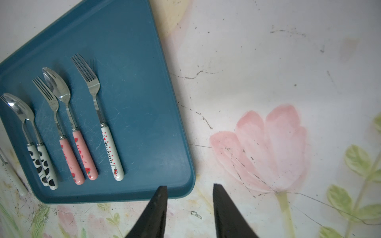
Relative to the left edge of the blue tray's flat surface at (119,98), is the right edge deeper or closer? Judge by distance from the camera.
closer
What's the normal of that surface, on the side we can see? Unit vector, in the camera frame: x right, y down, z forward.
x=-0.26, y=0.20, z=-0.94
